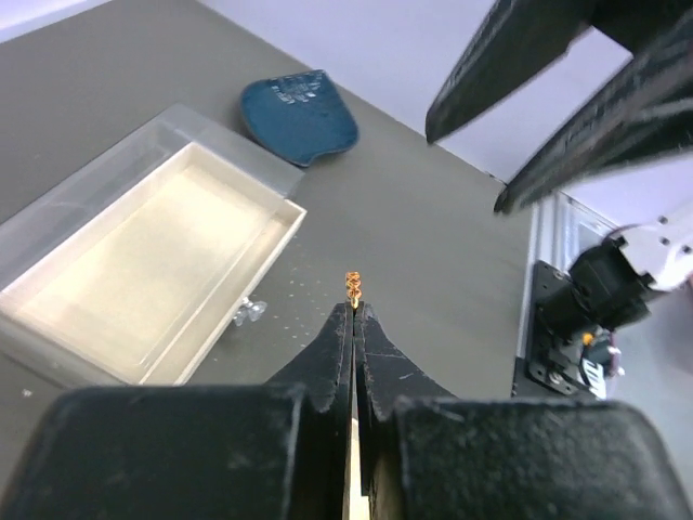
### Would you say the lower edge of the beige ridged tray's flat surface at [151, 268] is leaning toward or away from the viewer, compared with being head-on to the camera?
Toward

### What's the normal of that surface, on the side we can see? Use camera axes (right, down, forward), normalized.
(0.37, -0.53, -0.76)

